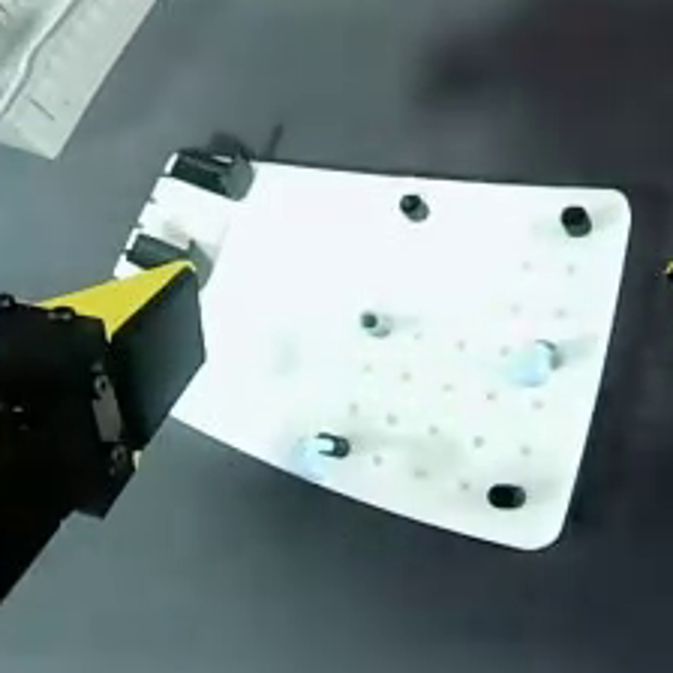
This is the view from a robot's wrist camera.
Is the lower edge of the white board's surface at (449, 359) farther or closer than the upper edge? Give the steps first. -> Normal (right, down, forward): (-0.50, -0.29, -0.82)
Result: Closer.
